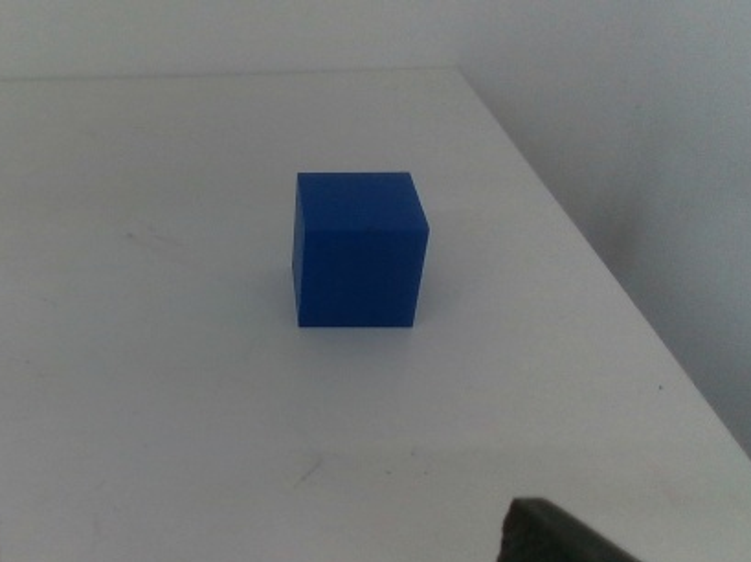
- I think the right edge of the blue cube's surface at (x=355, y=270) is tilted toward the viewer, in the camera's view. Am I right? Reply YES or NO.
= NO
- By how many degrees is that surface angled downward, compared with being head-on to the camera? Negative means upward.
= 34
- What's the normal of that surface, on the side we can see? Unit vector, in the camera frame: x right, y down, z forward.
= x=0.16, y=0.56, z=-0.81
